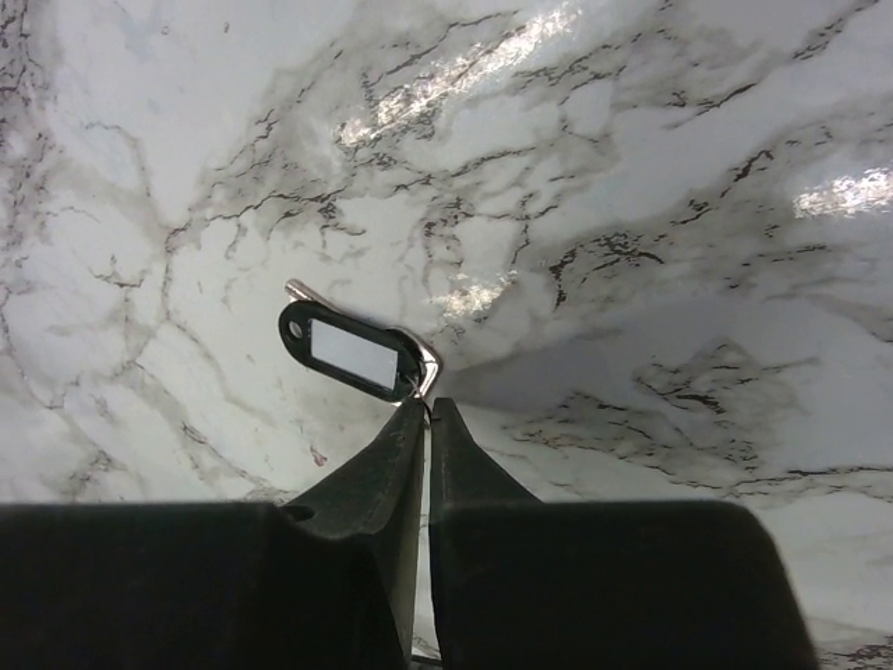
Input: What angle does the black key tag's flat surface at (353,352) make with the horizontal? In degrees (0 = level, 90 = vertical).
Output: 2 degrees
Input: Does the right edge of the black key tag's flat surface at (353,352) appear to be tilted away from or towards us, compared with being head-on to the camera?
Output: towards
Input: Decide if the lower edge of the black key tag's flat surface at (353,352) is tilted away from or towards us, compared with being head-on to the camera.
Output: away
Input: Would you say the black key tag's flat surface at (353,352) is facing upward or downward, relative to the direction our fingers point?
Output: up
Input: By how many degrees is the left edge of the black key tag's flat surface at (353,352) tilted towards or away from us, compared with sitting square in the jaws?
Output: 27 degrees away
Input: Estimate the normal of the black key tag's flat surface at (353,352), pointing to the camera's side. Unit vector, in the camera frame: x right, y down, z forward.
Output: x=-0.45, y=0.44, z=-0.77
